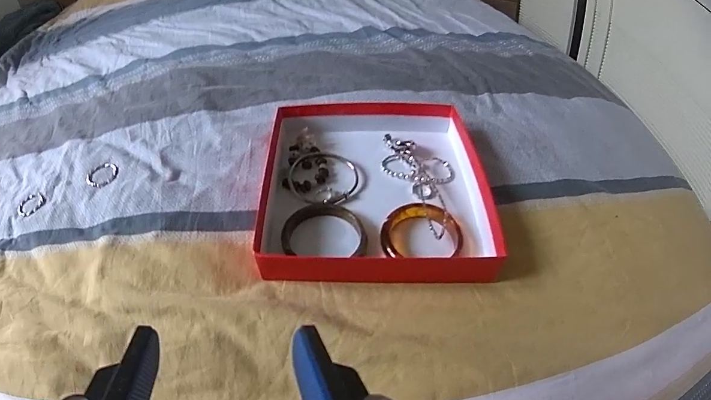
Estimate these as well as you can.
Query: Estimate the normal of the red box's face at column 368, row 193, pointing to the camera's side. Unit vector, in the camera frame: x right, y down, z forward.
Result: x=0.04, y=-0.68, z=-0.73
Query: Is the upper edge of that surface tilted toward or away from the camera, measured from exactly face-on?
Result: away
